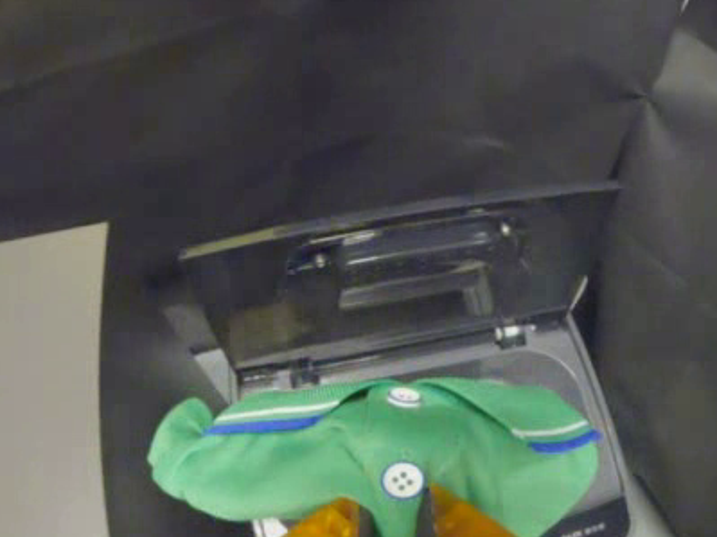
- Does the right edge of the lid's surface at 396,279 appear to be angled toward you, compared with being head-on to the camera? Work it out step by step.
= Normal (right, down, forward): [0.21, 0.74, -0.64]
Result: No
